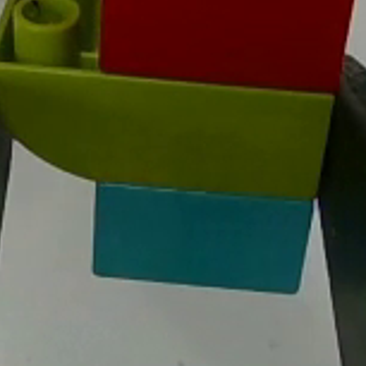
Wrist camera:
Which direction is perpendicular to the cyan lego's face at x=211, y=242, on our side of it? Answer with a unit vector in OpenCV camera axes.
[-0.02, 0.72, -0.69]
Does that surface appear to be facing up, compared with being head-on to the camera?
no
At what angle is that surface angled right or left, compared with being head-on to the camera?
0°
